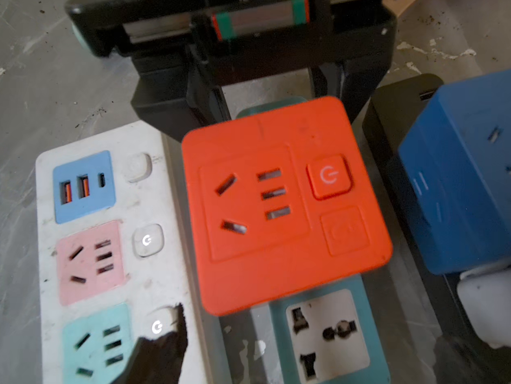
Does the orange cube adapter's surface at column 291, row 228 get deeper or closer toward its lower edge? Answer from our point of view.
Closer.
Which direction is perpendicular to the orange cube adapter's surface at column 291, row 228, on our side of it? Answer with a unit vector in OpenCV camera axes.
(-0.19, -0.31, -0.93)
